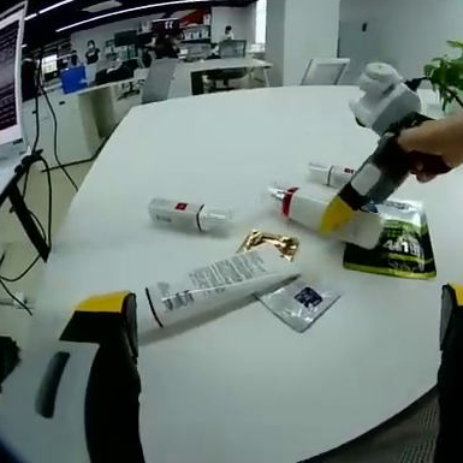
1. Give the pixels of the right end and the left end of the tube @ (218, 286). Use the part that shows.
(290, 254) and (145, 312)
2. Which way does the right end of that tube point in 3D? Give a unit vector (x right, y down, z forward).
x=0.88, y=-0.30, z=0.36
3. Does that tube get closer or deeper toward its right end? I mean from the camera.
deeper
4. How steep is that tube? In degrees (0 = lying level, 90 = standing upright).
7°
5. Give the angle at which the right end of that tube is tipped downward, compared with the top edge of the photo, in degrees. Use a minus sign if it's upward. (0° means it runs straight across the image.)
-22
